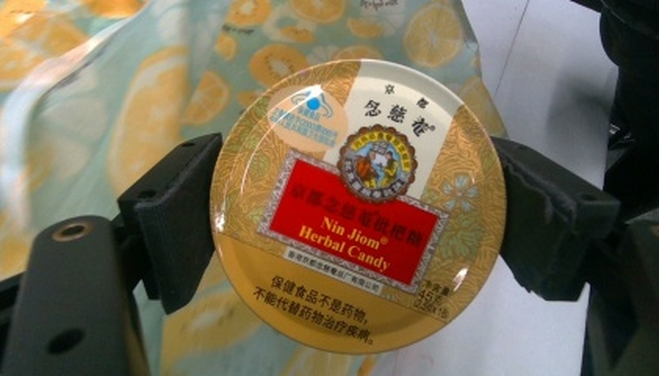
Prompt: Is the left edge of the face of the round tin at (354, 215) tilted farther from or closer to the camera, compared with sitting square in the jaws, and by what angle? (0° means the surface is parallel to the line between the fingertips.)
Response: 0 deg

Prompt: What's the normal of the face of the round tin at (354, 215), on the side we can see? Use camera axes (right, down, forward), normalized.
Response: x=0.01, y=0.06, z=-1.00

